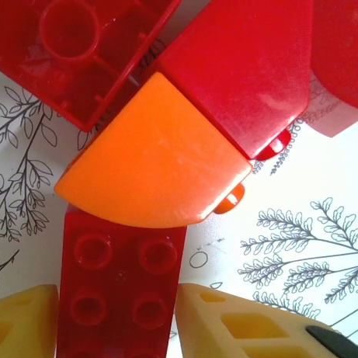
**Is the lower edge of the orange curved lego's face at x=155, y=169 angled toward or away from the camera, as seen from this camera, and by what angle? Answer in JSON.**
{"direction": "away", "degrees": 10}

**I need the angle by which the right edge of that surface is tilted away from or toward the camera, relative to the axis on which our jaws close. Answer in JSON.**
{"direction": "away", "degrees": 2}

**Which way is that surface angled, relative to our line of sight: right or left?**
right

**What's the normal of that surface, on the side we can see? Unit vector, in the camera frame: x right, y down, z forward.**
x=0.24, y=0.20, z=-0.95

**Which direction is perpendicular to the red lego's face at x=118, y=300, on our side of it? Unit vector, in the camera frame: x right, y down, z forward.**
x=0.22, y=0.23, z=-0.95

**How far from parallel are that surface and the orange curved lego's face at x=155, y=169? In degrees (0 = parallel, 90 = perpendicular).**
2°

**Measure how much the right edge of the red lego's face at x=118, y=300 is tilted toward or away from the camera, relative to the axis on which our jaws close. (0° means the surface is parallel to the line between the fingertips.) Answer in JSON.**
{"direction": "away", "degrees": 1}

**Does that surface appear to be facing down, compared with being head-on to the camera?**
yes

